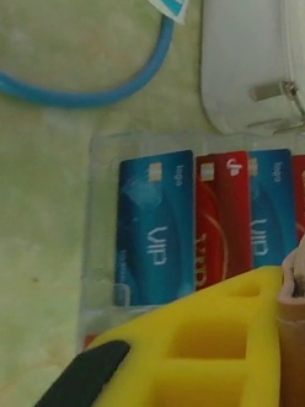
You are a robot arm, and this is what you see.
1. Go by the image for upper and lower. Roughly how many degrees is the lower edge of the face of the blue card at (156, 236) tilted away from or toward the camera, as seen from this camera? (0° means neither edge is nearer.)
Toward the camera by 5°.
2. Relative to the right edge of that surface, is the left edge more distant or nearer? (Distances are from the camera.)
More distant.
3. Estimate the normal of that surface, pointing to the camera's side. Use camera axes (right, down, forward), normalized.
[-0.59, -0.12, -0.80]
